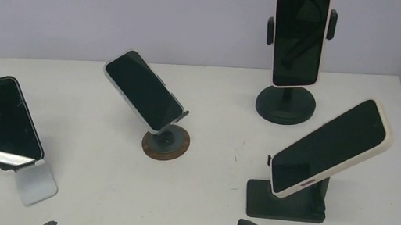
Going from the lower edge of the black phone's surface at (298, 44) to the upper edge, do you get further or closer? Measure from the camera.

Closer.

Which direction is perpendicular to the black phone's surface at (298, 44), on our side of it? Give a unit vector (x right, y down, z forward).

[-0.18, 0.56, -0.81]

